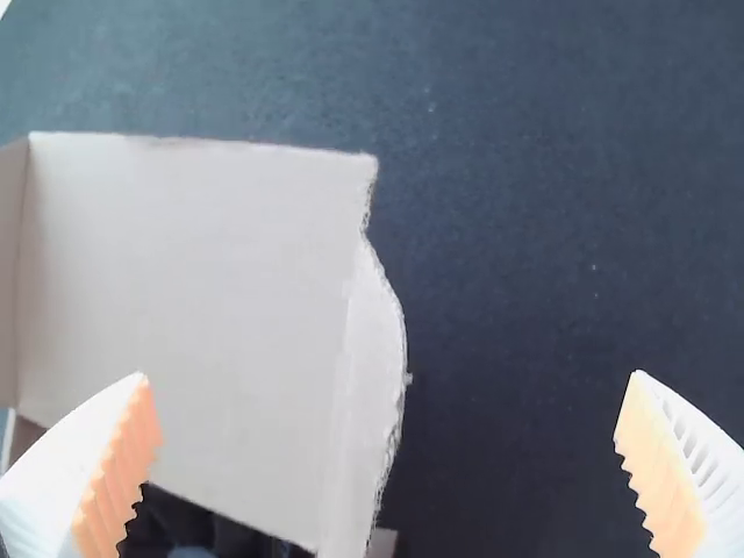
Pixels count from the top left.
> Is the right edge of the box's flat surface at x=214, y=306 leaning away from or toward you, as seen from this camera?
toward me
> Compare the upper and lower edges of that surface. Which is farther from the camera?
the lower edge
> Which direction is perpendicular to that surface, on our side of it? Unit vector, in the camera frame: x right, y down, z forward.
x=-0.33, y=0.14, z=-0.93
